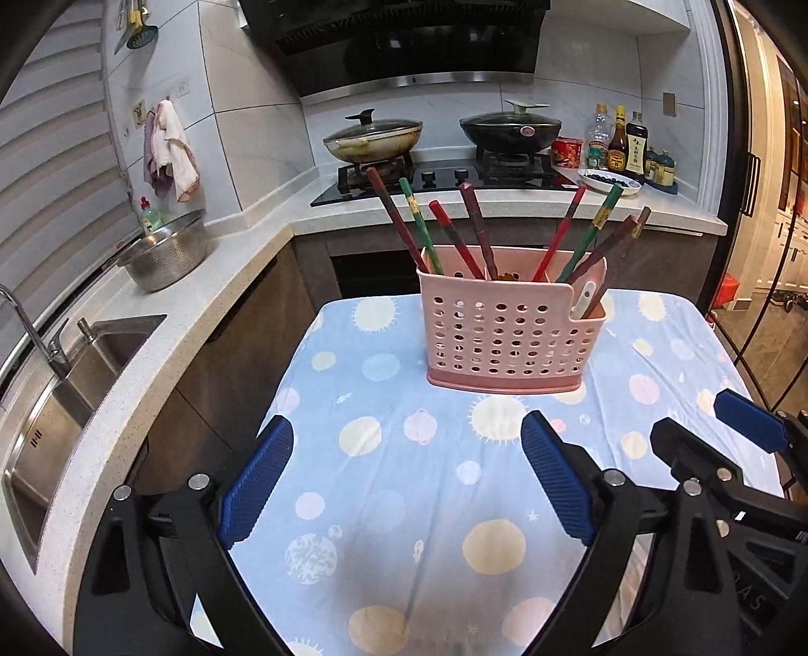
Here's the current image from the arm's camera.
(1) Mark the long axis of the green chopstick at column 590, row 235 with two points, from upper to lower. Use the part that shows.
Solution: column 619, row 185 and column 558, row 283
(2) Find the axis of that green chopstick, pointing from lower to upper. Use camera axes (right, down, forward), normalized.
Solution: (0.20, -0.61, -0.77)
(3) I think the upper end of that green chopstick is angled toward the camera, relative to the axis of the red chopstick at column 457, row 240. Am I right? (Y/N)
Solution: N
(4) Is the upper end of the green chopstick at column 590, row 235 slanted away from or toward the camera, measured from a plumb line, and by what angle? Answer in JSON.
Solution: {"direction": "away", "degrees": 1}
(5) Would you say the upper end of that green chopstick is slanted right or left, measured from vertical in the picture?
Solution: right
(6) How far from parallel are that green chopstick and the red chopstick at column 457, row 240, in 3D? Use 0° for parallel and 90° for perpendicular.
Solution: 46°
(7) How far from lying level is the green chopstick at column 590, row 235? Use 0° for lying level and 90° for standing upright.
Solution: 69°
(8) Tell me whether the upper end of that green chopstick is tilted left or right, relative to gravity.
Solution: right
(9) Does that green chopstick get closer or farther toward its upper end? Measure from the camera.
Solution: closer
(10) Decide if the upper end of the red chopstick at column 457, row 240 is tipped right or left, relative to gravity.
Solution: left
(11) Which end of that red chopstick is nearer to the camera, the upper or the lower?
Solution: upper
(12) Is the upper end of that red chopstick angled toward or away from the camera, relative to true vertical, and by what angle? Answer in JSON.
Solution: {"direction": "toward", "degrees": 7}
